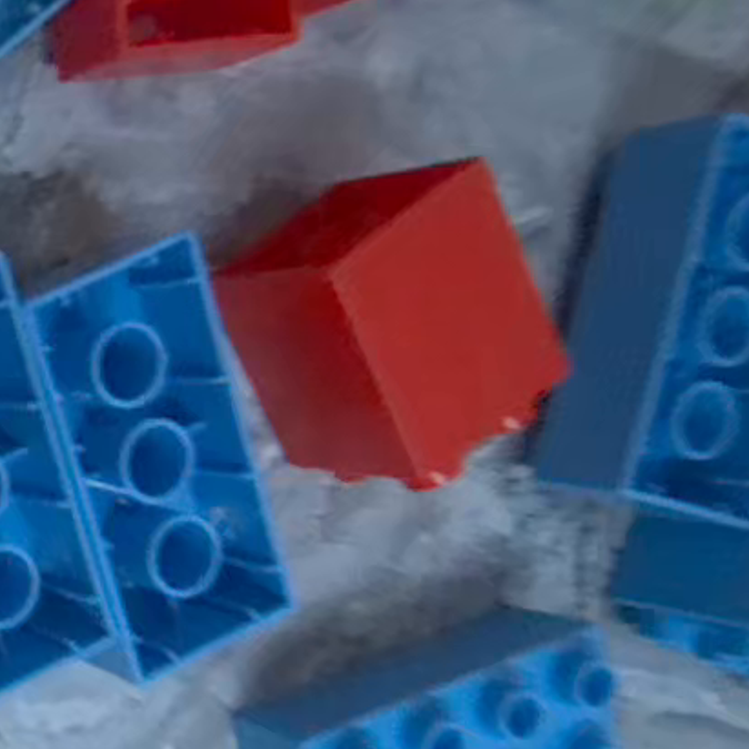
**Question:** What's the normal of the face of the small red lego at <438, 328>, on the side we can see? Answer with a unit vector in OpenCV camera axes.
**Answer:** x=0.65, y=0.03, z=-0.76

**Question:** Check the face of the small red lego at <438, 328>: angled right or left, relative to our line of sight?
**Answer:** Right

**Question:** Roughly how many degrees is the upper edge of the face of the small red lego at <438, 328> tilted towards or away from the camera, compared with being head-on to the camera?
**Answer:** 0 degrees

